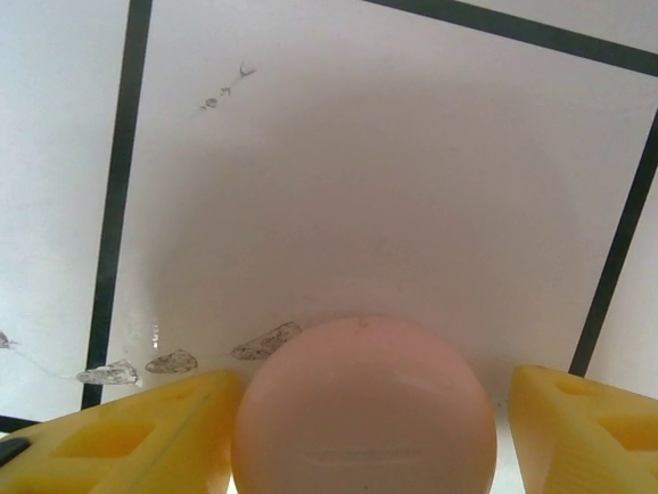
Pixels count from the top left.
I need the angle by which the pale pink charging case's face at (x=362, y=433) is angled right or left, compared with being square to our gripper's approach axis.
2 degrees right
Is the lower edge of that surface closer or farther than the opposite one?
farther
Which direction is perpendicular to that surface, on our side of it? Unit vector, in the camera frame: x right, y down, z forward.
x=-0.06, y=0.23, z=-0.97
